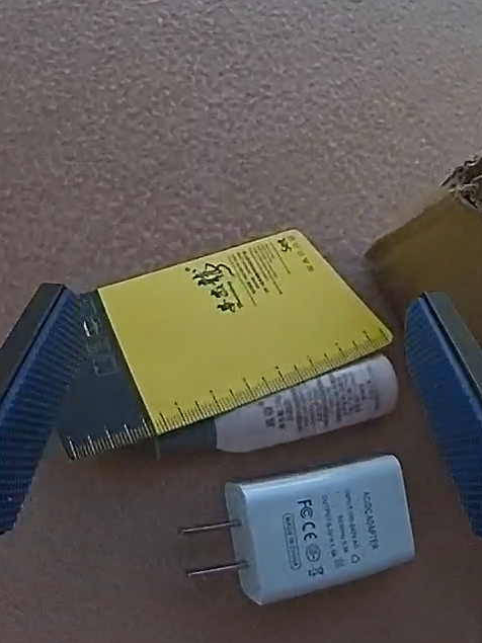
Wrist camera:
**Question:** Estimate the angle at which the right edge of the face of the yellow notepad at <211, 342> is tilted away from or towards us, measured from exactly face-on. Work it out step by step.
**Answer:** Normal (right, down, forward): x=0.12, y=-0.50, z=-0.86
Result: 5° away

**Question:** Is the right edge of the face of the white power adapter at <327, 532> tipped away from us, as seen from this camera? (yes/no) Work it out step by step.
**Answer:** Normal (right, down, forward): x=0.27, y=-0.18, z=-0.95
Result: Yes

